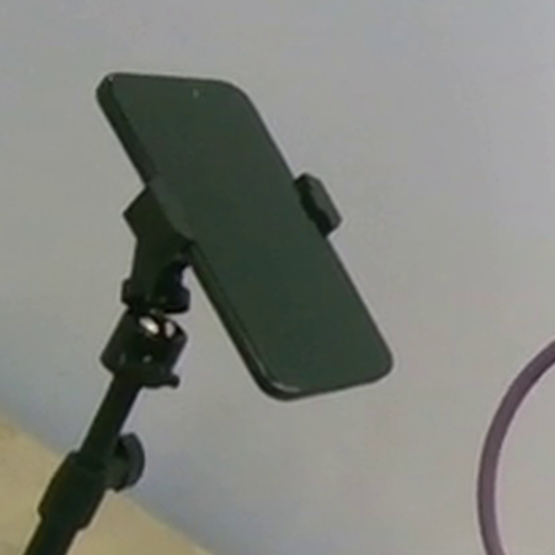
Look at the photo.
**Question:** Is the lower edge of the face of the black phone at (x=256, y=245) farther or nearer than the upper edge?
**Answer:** nearer

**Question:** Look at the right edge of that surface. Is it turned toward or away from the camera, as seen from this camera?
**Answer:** away

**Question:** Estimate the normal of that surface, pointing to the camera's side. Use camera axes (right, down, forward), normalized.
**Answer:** (0.55, -0.52, -0.65)

